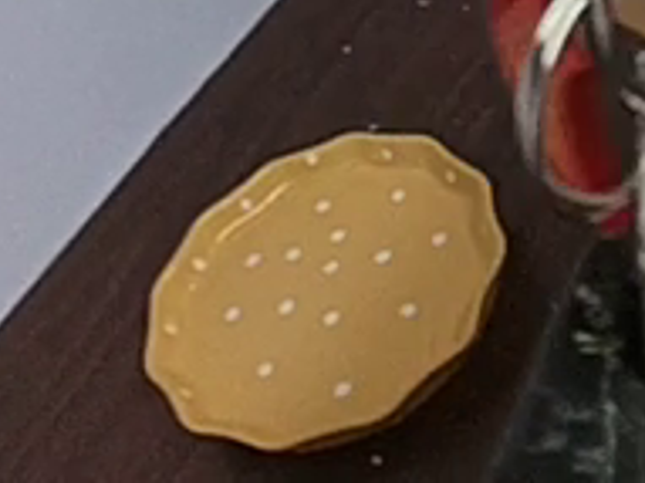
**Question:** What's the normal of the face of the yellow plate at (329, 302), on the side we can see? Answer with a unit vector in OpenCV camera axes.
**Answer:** (-0.44, -0.60, -0.66)

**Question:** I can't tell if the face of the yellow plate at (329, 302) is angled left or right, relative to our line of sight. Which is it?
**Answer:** Left.

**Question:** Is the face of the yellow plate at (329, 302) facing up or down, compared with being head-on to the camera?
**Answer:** Up.

